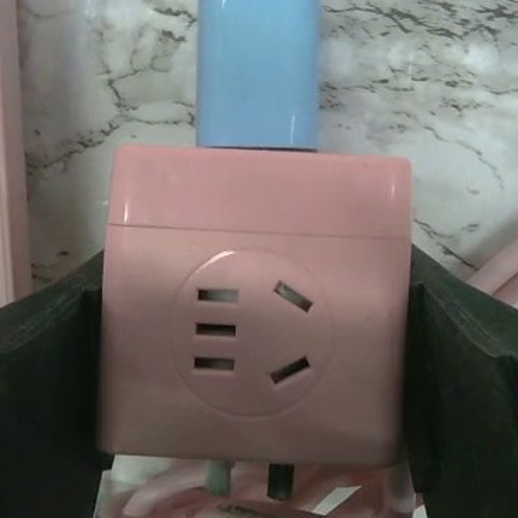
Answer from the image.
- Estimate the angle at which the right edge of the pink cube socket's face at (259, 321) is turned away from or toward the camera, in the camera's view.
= 3° toward
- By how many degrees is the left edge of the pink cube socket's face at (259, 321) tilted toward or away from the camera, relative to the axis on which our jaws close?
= 0°
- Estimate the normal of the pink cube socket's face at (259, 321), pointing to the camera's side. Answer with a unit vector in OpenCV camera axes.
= [-0.06, 0.03, -1.00]
